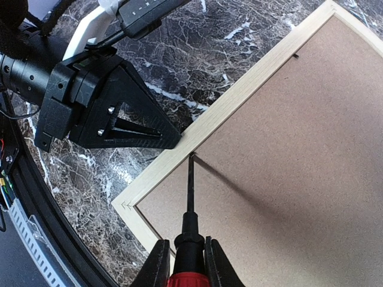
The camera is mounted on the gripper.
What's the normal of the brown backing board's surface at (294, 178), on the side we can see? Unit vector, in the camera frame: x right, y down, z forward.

(-0.24, -0.16, -0.96)

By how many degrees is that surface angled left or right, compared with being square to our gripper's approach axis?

18° left

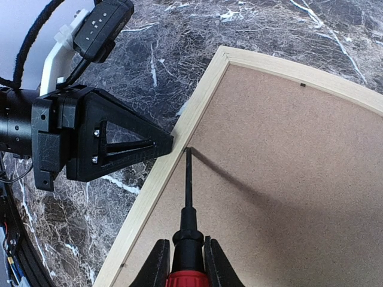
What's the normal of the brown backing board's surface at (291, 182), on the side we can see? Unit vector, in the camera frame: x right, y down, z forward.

(-0.34, -0.31, -0.89)

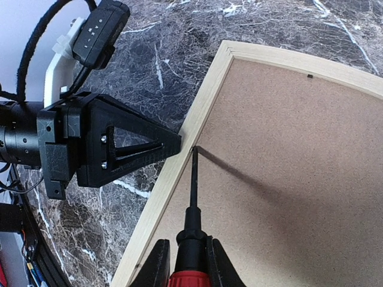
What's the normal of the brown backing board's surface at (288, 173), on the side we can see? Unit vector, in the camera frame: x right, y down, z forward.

(-0.44, -0.28, -0.86)

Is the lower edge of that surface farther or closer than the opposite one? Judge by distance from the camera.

closer

